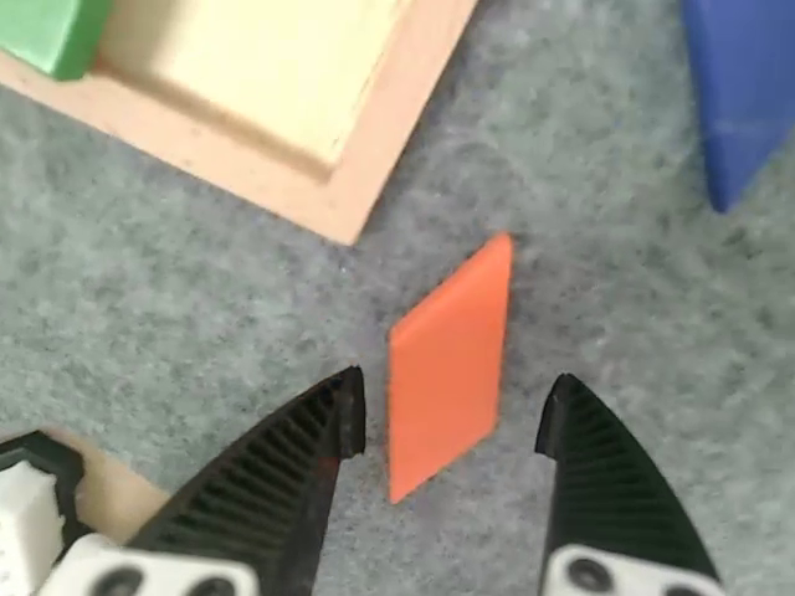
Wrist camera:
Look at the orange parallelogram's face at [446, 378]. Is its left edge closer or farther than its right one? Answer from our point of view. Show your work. Normal (right, down, forward): (0.14, 0.46, -0.88)
Result: closer
